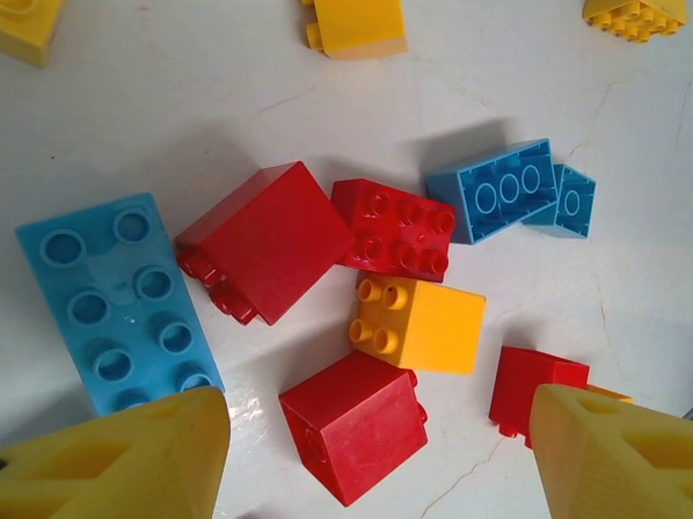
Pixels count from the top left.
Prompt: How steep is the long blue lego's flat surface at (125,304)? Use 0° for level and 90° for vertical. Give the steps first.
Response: Normal (right, down, forward): x=0.53, y=0.08, z=-0.84
Up: x=0.52, y=0.08, z=-0.85
Result: 0°

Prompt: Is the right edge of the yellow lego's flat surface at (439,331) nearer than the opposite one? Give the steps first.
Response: Normal (right, down, forward): x=0.52, y=0.08, z=-0.85
Result: no

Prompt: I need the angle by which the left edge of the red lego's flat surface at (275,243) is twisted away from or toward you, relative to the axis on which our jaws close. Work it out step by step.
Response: Normal (right, down, forward): x=0.52, y=0.08, z=-0.85
Line between the fingertips: x=1.00, y=-0.01, z=-0.07
Result: toward by 35°

